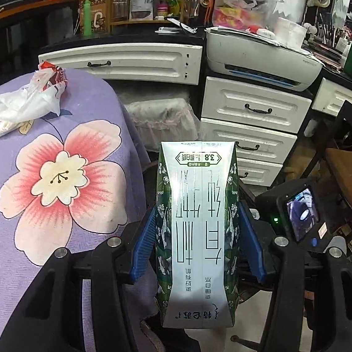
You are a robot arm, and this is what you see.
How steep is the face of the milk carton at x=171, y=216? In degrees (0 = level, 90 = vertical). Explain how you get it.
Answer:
Normal (right, down, forward): [-0.11, -0.18, -0.98]
Up: [0.03, -0.65, -0.76]
Result: 31 deg
